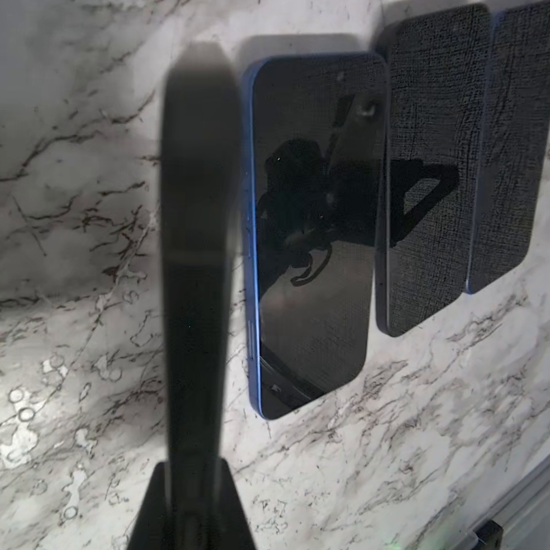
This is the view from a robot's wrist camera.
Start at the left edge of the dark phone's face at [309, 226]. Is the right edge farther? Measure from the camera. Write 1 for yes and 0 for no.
1
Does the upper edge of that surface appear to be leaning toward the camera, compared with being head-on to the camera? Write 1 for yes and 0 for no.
1
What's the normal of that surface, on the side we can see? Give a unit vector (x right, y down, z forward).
[0.63, 0.27, -0.73]
